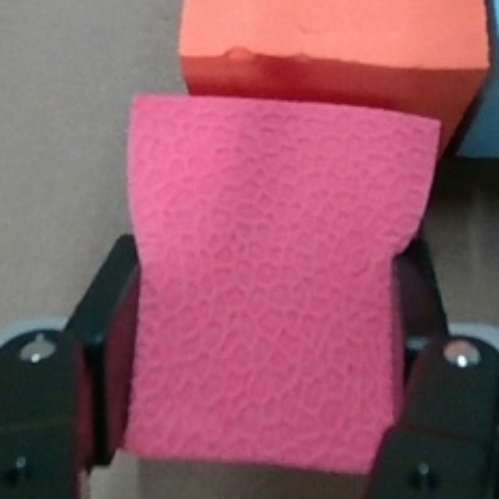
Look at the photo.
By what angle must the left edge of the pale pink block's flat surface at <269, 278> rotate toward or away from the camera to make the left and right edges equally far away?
turn it toward the camera by 1 degree

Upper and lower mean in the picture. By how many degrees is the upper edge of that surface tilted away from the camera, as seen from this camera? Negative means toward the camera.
7

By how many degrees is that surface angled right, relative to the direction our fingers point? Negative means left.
4

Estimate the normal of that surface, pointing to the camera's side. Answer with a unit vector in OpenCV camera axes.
(-0.04, -0.15, -0.99)

